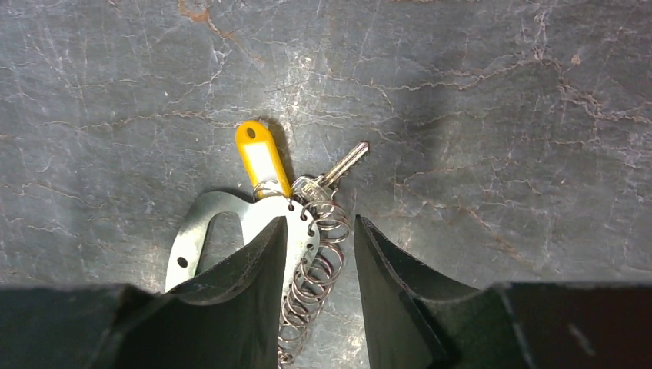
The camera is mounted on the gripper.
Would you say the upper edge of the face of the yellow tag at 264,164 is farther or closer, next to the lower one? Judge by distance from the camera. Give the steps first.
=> Normal (right, down, forward): x=-0.24, y=0.43, z=-0.87
Result: closer
